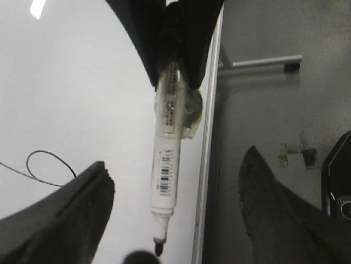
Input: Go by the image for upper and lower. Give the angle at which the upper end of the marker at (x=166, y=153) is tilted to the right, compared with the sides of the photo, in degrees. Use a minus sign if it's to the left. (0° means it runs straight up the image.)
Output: 4
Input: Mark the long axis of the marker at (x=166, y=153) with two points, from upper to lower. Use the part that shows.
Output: (x=173, y=61) and (x=159, y=256)
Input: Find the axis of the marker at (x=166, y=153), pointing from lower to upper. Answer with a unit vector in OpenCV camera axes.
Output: (0.07, -0.99, 0.10)
